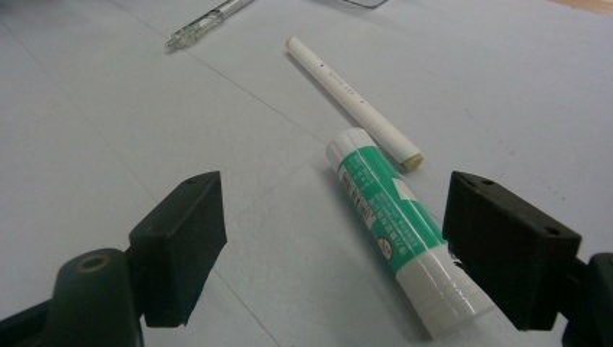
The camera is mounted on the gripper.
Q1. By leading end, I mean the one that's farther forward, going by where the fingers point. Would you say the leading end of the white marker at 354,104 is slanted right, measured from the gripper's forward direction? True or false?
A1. false

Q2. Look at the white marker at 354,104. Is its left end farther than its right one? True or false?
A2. true

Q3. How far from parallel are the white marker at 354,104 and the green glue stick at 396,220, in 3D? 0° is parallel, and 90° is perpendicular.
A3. 10°

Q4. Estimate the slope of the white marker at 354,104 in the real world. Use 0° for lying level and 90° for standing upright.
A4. 0°

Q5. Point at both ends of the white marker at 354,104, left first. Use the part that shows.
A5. 288,41 and 418,165

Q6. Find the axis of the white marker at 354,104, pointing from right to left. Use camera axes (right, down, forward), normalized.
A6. x=-0.50, y=-0.67, z=0.55

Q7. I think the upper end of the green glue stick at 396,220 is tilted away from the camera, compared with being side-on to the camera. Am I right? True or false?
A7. true

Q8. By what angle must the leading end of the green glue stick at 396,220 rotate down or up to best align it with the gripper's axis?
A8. turn it 35° down

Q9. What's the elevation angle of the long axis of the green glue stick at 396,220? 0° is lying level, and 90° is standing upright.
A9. 2°

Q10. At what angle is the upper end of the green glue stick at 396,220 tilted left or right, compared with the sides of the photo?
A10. 31° left

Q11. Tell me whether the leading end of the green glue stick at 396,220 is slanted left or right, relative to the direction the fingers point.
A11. left

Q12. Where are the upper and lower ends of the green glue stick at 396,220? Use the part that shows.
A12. 342,132 and 459,326

